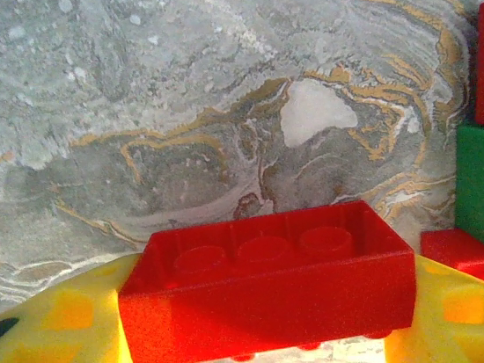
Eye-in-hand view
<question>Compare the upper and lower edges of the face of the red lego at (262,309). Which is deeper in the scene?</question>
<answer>lower</answer>
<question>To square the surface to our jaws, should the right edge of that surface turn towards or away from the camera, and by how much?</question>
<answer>turn it towards the camera by 4°</answer>
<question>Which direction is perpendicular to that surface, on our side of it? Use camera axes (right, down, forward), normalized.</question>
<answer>(0.01, 0.24, -0.97)</answer>
